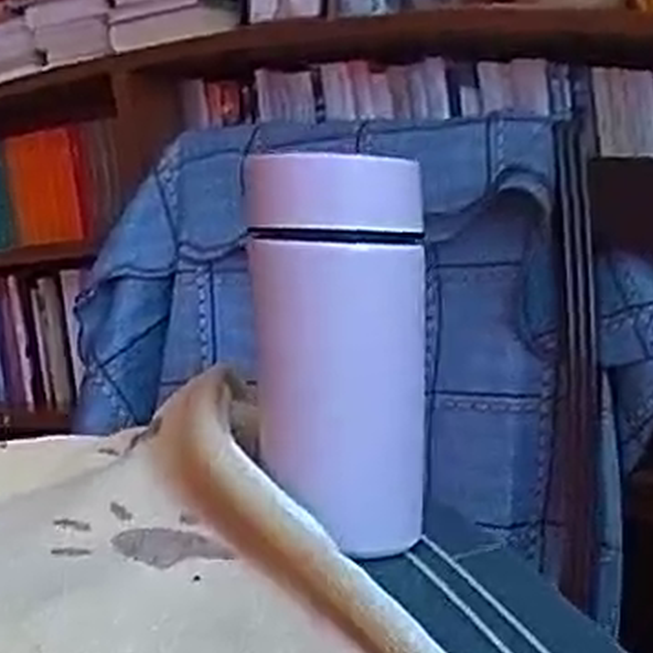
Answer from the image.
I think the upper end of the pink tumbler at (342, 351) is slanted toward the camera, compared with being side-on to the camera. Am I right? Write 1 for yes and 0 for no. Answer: 1
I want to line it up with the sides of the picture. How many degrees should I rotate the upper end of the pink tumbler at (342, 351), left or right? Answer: Turn it 2 deg right
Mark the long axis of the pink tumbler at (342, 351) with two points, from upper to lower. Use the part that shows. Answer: (330, 150) and (347, 556)
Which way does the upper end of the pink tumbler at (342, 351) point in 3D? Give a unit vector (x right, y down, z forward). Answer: x=-0.01, y=-0.99, z=-0.15
